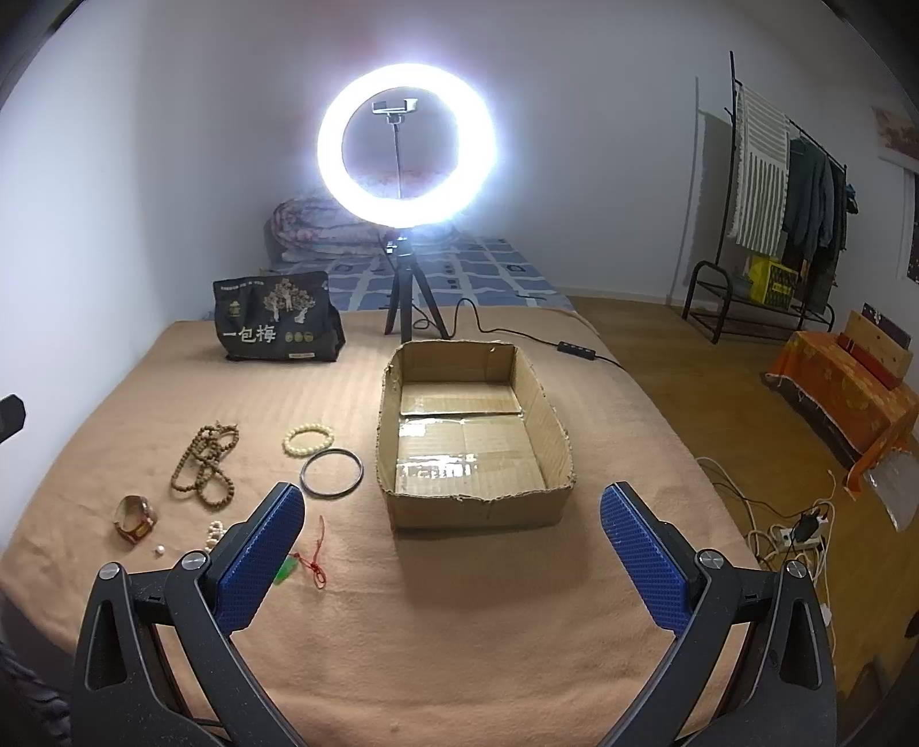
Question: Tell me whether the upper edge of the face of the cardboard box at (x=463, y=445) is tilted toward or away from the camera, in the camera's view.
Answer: away

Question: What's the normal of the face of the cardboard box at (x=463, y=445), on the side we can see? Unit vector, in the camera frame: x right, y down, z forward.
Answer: (0.03, -0.84, -0.54)

